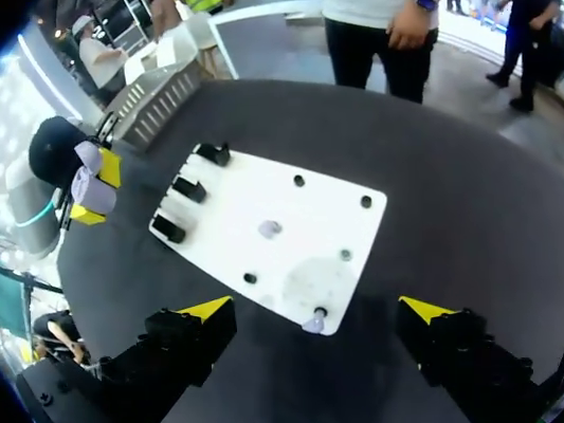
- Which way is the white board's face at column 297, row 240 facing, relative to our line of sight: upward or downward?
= Up
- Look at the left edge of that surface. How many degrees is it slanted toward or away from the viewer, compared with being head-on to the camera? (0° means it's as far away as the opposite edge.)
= Away by 14 degrees
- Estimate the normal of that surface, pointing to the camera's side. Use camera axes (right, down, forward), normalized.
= x=-0.30, y=-0.40, z=-0.87
